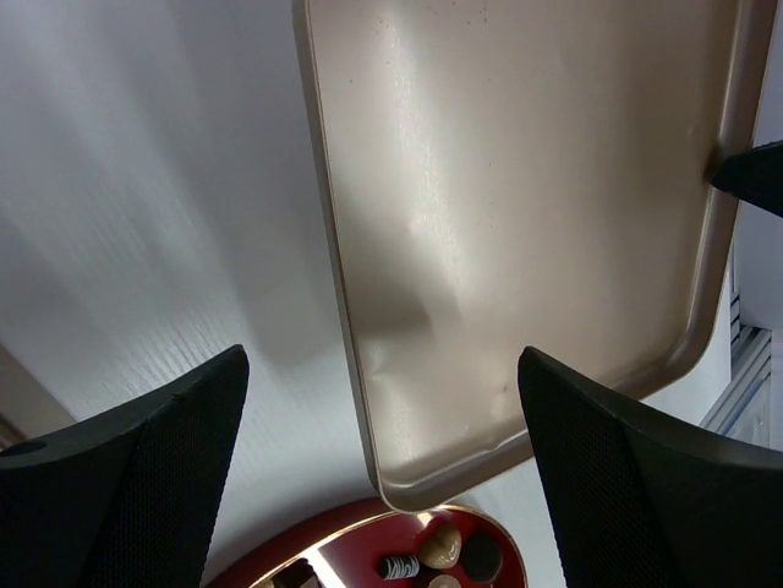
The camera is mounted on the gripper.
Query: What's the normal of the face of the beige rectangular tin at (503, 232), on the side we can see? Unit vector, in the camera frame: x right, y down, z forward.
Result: x=0.43, y=0.28, z=-0.86
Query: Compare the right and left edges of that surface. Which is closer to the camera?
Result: left
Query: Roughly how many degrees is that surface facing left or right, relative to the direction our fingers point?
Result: right by 29 degrees
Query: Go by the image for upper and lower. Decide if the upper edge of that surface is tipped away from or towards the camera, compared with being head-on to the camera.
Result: towards
